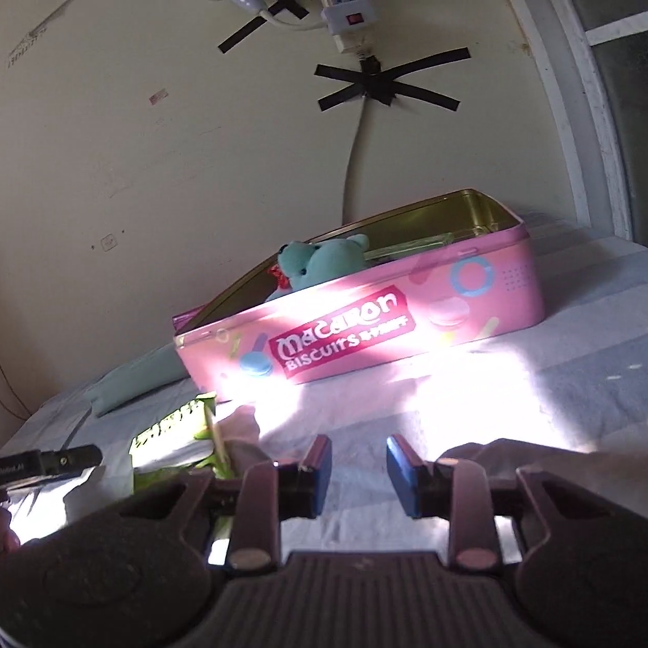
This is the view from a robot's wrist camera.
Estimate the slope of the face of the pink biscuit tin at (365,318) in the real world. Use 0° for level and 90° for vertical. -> 88 degrees
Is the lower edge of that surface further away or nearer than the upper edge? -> Further away
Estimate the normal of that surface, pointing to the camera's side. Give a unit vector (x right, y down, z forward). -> x=-0.22, y=0.43, z=-0.87
